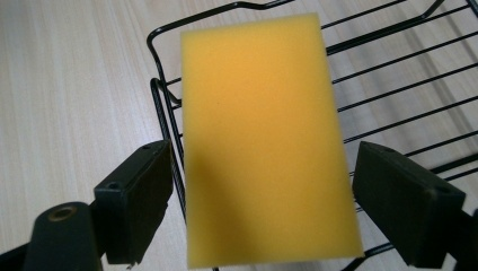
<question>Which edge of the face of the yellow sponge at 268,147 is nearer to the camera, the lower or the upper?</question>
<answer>the lower edge</answer>
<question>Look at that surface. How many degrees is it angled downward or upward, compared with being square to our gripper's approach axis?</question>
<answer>upward by 31°</answer>
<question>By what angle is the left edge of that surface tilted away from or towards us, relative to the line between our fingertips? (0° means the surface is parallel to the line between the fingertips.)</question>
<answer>away from us by 6°</answer>
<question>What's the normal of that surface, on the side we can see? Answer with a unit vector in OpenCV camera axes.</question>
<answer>[-0.09, -0.22, -0.97]</answer>
